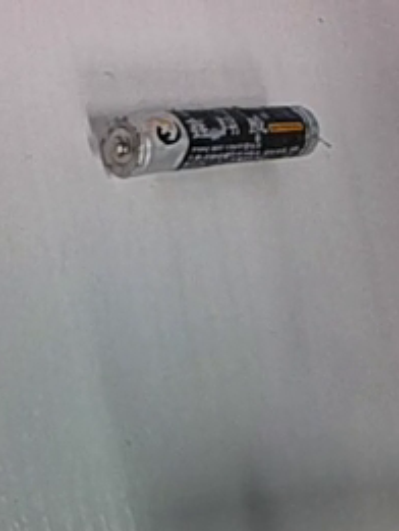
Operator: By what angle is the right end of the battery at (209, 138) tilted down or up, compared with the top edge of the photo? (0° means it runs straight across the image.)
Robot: Up by 5 degrees.
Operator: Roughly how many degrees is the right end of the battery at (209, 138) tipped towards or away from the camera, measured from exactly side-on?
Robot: Away by 42 degrees.
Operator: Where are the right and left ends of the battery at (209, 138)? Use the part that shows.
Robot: (318, 130) and (100, 150)
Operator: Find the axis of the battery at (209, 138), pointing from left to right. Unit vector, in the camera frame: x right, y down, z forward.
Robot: [0.77, -0.19, 0.61]
